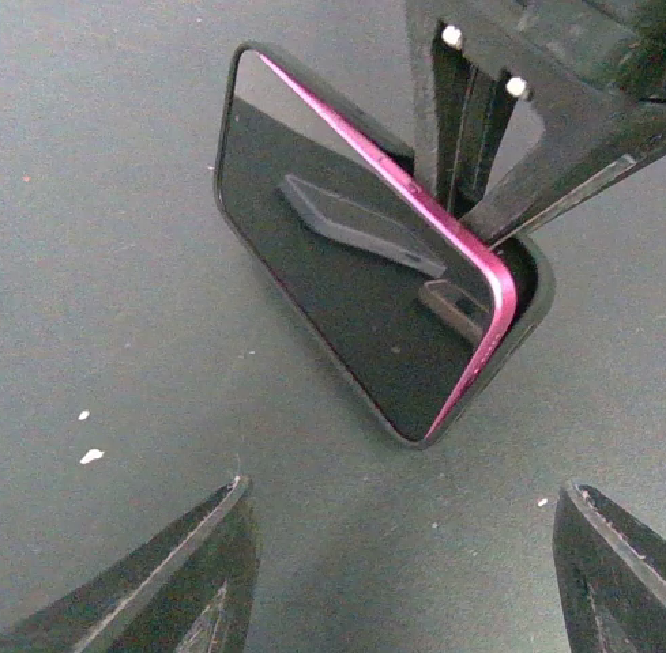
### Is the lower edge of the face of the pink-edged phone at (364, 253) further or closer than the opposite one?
further

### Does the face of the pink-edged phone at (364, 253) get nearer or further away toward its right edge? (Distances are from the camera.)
nearer

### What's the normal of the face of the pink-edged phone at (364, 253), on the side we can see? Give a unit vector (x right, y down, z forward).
x=-0.81, y=0.28, z=-0.52

